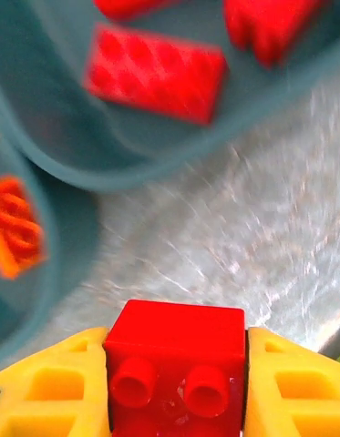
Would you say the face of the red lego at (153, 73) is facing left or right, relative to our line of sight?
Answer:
left
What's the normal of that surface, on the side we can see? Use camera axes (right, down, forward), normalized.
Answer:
(-0.27, 0.10, -0.96)
